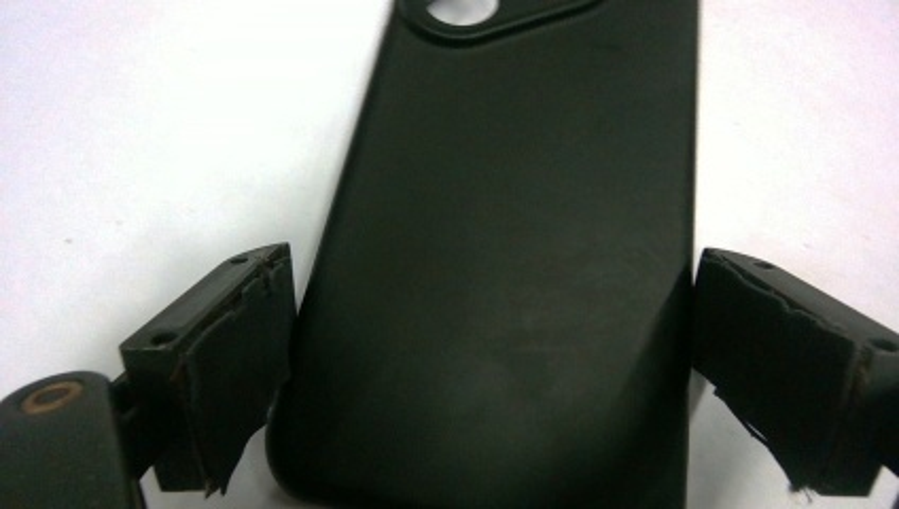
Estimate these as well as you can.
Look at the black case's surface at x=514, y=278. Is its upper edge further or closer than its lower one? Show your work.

Normal (right, down, forward): [0.00, -0.28, -0.96]
Result: further

